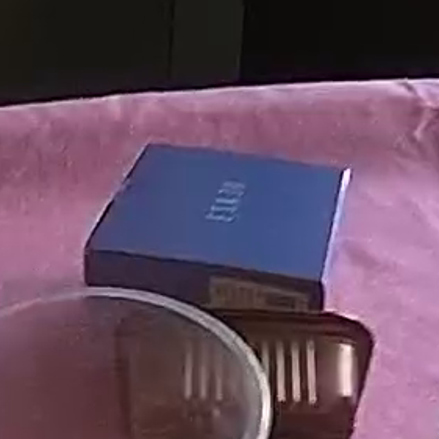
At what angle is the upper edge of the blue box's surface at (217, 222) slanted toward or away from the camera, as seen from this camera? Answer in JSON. {"direction": "away", "degrees": 59}
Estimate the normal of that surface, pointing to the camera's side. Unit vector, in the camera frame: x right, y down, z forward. (0.04, -0.86, -0.52)
